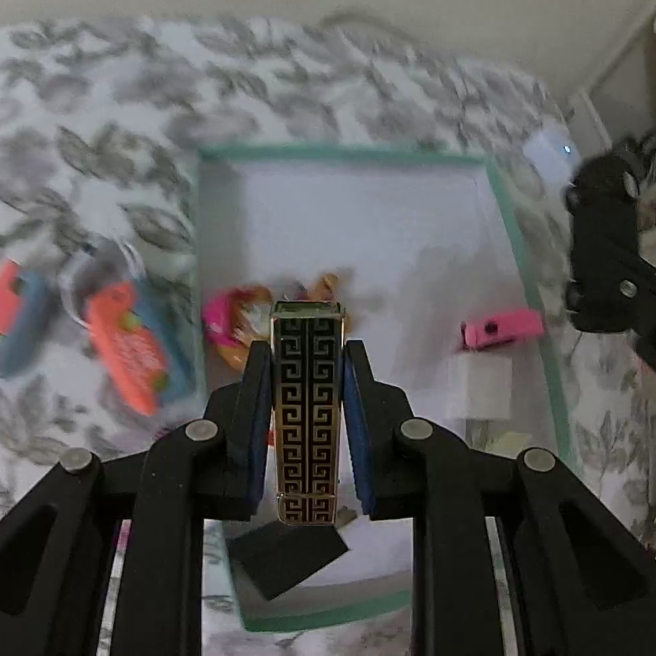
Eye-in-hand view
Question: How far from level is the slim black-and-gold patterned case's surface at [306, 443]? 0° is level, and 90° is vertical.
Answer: 36°.

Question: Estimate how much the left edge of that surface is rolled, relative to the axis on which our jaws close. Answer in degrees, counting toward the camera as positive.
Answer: -2

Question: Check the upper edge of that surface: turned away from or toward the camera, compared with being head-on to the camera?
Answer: Toward.

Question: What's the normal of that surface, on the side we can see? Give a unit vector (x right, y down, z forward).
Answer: (0.04, 0.34, -0.94)

